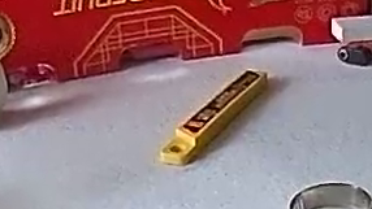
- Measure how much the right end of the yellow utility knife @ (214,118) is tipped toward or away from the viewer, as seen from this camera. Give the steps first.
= Ends: right (265,71); left (164,166)
Axis, left to right (right, down, forward): (0.47, -0.42, 0.77)
Result: 52 degrees away
